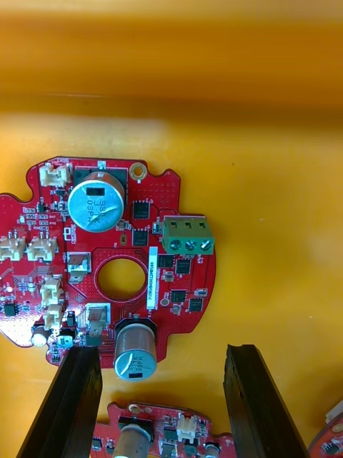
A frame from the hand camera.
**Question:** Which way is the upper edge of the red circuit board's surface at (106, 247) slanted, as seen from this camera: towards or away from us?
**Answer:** towards

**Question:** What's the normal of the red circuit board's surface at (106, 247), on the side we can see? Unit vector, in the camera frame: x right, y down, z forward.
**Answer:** [0.12, 0.36, -0.92]

